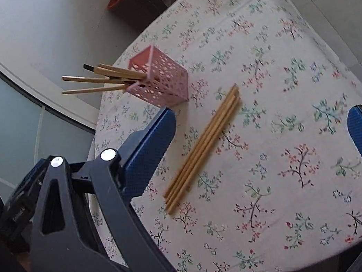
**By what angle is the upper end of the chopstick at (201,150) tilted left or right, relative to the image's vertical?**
32 degrees right

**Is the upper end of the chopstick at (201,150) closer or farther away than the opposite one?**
Closer

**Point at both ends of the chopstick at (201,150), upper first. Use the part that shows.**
(240,88) and (164,210)

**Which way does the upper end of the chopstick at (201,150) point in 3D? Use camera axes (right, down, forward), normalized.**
x=0.51, y=-0.82, z=-0.25

